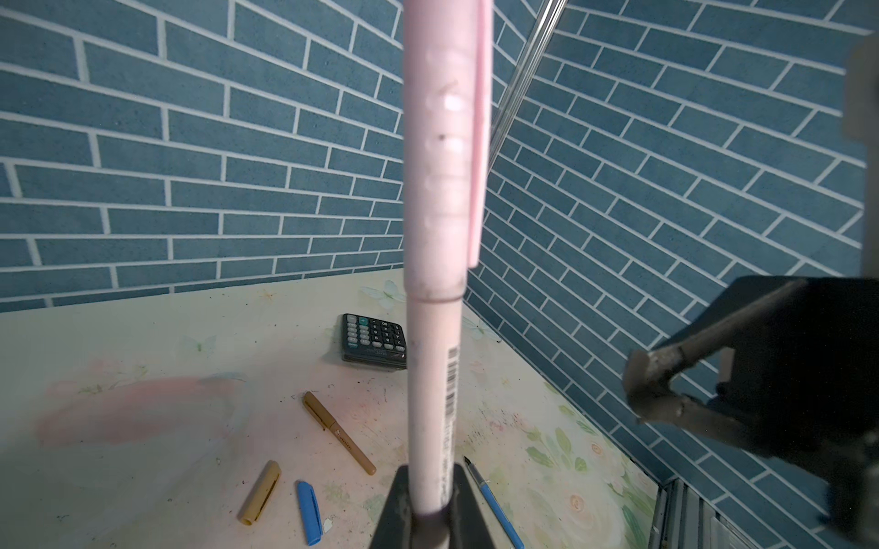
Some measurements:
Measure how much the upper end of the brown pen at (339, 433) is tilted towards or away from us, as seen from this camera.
14° away from us

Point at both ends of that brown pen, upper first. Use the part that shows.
(303, 395) and (375, 472)

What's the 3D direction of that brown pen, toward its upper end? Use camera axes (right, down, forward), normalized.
[-0.78, -0.56, 0.29]

